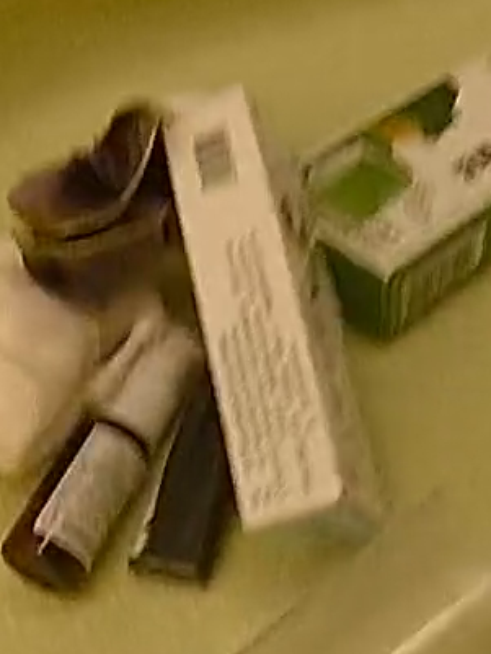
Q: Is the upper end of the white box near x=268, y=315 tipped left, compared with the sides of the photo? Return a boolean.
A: true
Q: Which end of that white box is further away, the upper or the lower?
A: upper
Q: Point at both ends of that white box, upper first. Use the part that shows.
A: x=209, y=92 and x=323, y=541
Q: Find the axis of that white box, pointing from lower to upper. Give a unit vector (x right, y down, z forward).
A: (-0.21, -0.88, 0.42)
